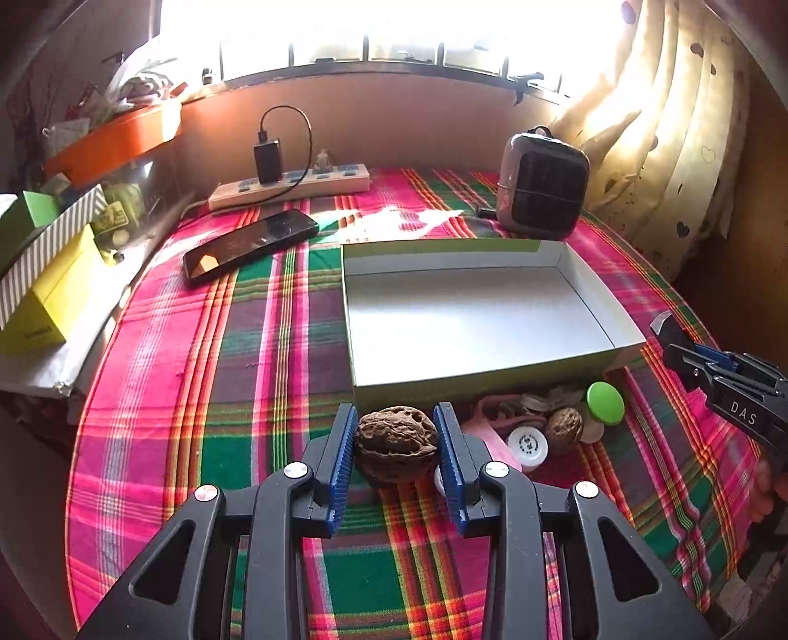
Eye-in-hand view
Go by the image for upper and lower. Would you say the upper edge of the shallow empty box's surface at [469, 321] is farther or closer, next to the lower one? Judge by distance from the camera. farther
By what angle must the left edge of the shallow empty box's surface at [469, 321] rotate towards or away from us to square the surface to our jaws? turn it 2 degrees away from us
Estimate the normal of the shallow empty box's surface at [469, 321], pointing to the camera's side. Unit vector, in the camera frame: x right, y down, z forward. x=0.05, y=-0.69, z=-0.72
